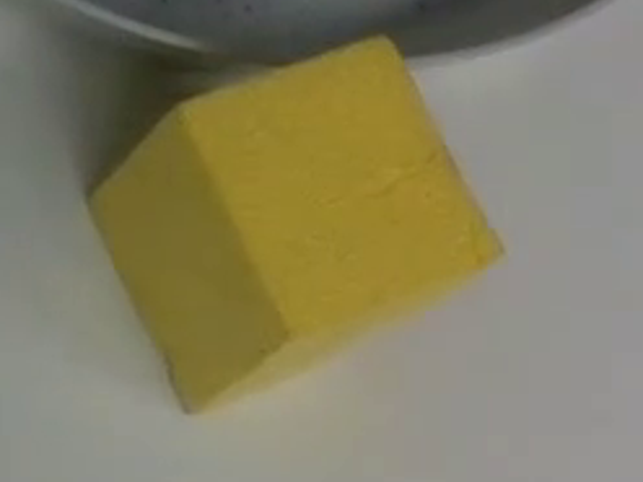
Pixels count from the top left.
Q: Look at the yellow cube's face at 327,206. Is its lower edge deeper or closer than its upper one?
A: Closer.
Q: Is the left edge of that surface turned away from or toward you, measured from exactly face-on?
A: Toward me.
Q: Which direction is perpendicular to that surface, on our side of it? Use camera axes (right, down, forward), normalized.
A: [0.43, -0.32, -0.84]
